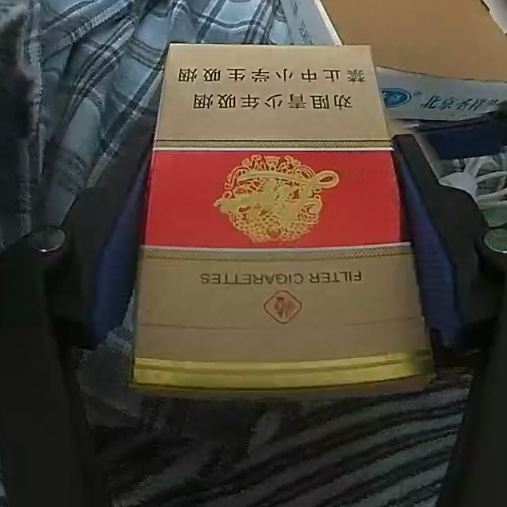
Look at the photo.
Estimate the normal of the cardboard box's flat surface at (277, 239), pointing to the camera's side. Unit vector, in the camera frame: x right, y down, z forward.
[-0.01, -0.31, -0.95]
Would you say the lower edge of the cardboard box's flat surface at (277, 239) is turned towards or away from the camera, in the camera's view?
Towards the camera
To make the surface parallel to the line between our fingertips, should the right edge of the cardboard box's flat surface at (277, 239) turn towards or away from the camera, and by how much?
Turn it towards the camera by 1°
